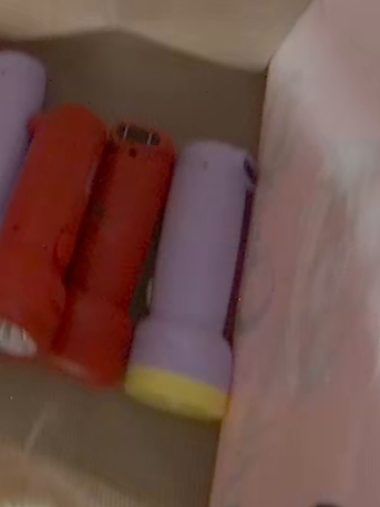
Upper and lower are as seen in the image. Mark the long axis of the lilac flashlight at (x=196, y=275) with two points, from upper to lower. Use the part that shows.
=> (x=217, y=142) and (x=173, y=413)
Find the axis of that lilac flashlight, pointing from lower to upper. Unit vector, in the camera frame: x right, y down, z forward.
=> x=0.18, y=-0.94, z=0.30
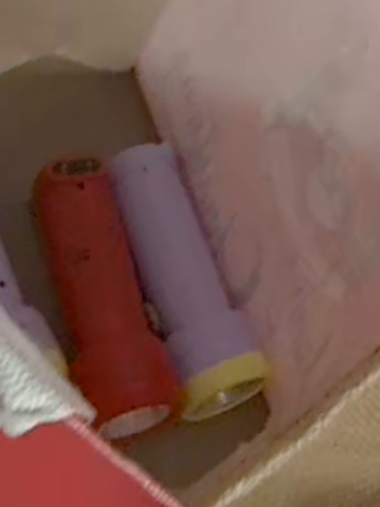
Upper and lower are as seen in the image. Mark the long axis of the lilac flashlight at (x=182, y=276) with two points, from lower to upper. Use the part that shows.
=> (x=233, y=407) and (x=131, y=146)
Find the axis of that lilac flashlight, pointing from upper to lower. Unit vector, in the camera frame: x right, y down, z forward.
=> x=0.37, y=0.87, z=-0.33
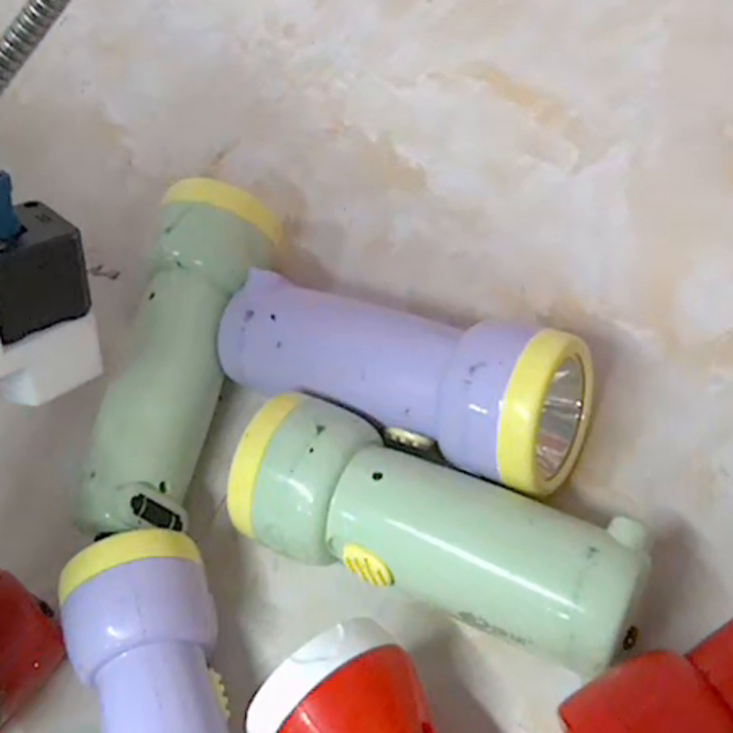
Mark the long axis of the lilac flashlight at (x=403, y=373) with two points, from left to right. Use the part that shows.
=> (x=222, y=314) and (x=587, y=433)
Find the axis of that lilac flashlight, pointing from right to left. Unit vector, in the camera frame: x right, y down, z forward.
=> x=-0.80, y=-0.25, z=0.55
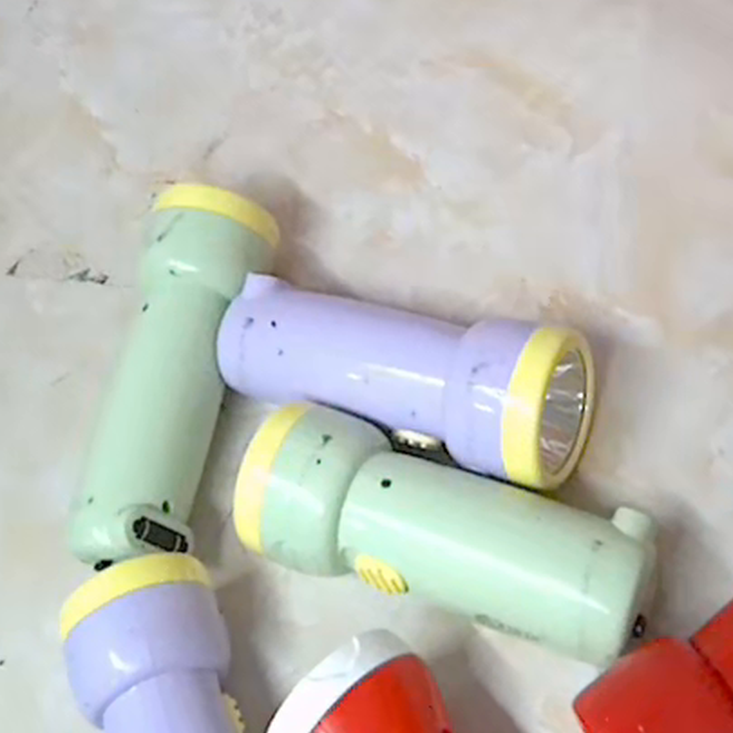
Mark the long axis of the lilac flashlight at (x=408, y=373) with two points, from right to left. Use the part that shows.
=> (x=591, y=424) and (x=222, y=320)
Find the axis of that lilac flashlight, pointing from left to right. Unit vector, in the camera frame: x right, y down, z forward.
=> x=0.81, y=0.22, z=-0.55
